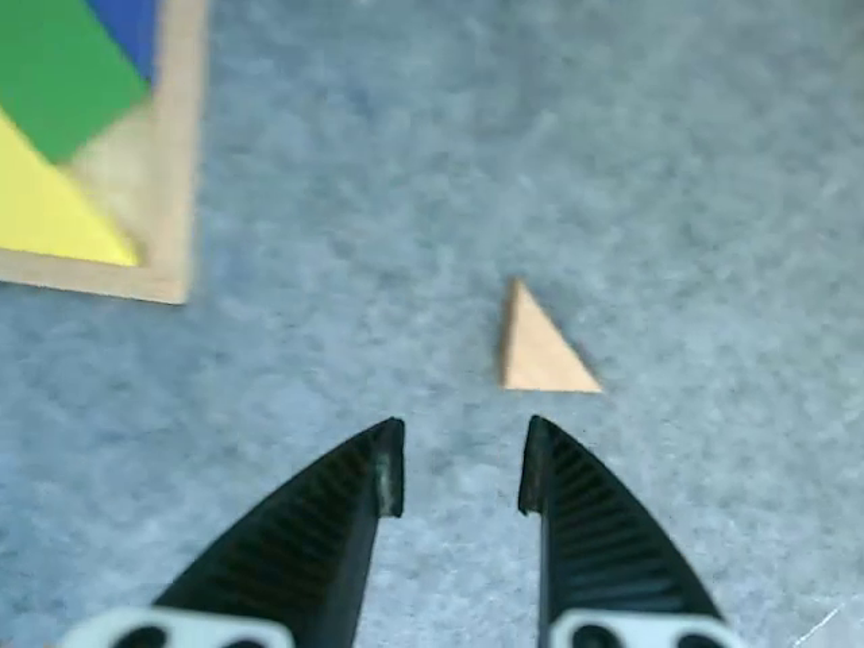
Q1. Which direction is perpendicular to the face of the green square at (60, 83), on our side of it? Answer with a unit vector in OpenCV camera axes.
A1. [0.06, 0.32, -0.94]

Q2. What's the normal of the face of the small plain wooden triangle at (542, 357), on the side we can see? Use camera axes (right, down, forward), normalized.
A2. [0.02, 0.33, -0.94]

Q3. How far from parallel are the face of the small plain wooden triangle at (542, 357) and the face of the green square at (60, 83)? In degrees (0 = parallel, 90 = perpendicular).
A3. 2°.

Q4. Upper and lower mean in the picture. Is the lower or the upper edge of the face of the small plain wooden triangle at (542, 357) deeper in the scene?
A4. Lower.

